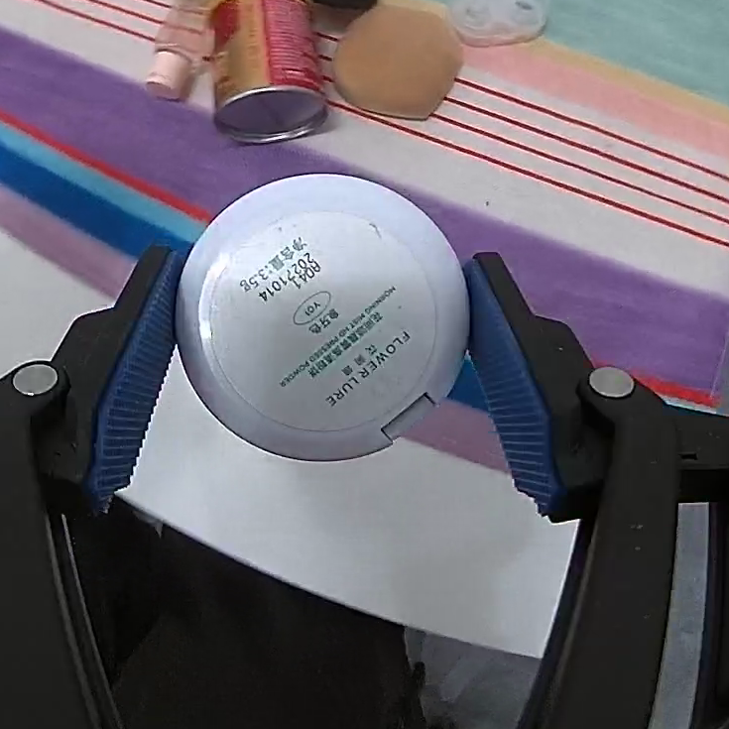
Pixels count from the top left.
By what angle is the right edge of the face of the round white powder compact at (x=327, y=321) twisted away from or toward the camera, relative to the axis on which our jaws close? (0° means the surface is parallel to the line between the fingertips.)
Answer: toward by 3°
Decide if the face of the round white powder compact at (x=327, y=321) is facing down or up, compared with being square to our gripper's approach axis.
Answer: up
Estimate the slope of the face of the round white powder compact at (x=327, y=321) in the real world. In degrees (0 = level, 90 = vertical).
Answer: 8°
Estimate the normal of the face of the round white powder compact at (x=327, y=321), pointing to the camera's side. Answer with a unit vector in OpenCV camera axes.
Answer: [0.03, 0.08, -1.00]
